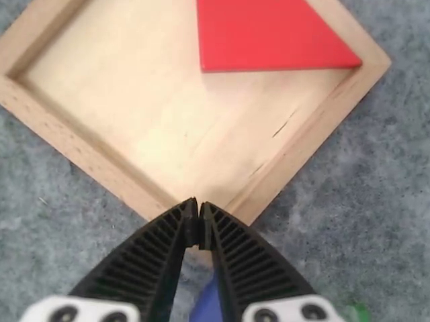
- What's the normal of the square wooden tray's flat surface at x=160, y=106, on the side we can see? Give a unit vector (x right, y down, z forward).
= [0.10, 0.12, -0.99]
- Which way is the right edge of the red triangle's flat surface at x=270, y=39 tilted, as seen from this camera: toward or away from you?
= Away
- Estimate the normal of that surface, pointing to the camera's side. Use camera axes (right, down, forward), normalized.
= [0.09, 0.11, -0.99]
